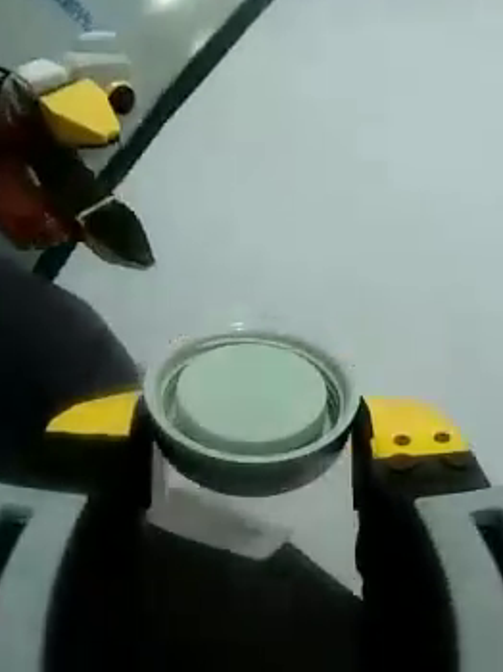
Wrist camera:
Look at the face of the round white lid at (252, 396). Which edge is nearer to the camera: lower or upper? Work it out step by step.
Normal (right, down, forward): x=0.01, y=-0.81, z=-0.58
Result: lower

